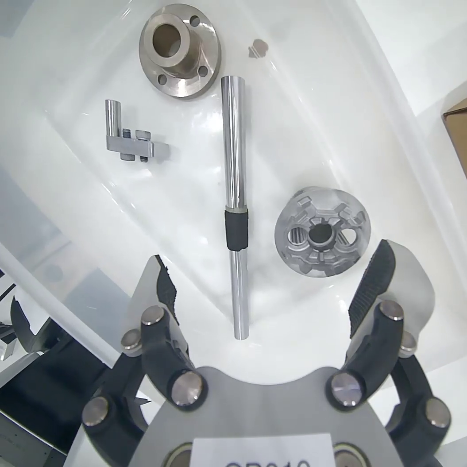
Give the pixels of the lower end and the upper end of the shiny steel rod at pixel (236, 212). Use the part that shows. (241, 339) and (232, 76)
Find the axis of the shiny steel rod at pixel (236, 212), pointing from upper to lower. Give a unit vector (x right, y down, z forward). x=0.04, y=0.91, z=0.40
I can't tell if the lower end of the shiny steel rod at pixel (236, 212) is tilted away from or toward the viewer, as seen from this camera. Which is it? Away from the viewer
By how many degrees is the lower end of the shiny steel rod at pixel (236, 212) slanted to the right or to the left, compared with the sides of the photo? 2 deg to the right
